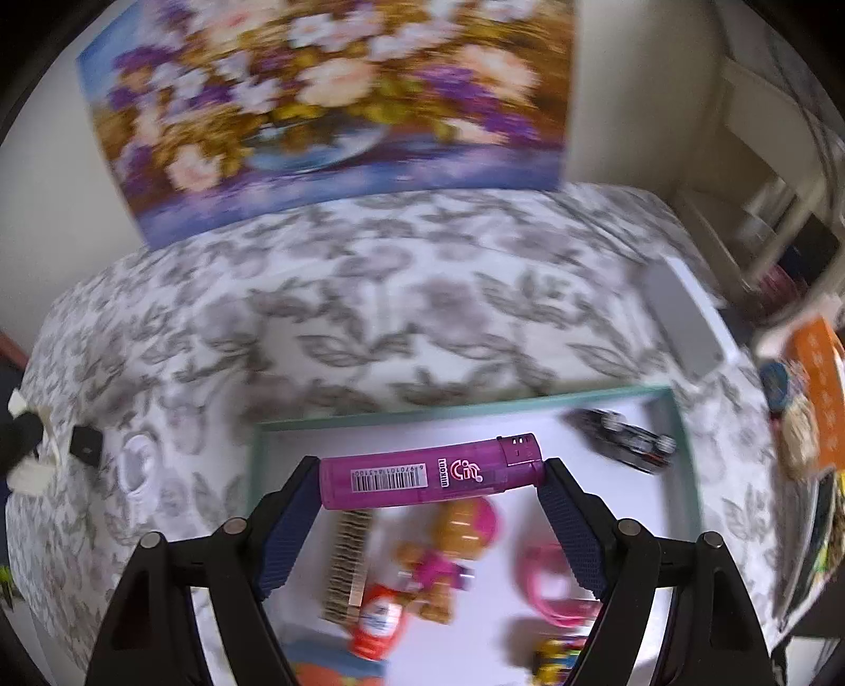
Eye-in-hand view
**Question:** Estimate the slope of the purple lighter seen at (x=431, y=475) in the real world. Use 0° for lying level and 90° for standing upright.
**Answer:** 2 deg

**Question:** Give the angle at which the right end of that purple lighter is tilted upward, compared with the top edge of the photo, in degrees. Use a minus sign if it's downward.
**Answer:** 8

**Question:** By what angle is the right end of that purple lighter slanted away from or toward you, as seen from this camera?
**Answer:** Toward by 3 deg

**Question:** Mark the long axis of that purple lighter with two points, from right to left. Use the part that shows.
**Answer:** (x=541, y=456) and (x=320, y=486)

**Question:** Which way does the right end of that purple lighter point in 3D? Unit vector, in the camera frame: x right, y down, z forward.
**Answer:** x=0.99, y=-0.15, z=-0.01

